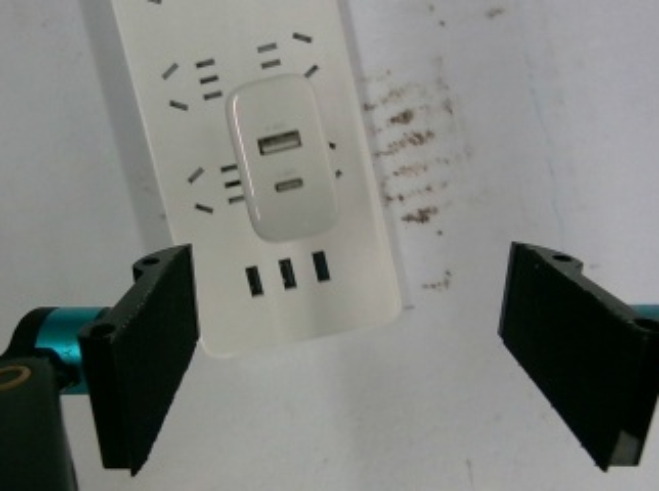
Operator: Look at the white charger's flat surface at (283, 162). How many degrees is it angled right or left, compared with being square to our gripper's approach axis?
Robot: 0°
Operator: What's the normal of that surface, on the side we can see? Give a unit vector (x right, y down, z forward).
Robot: (0.06, 0.10, -0.99)
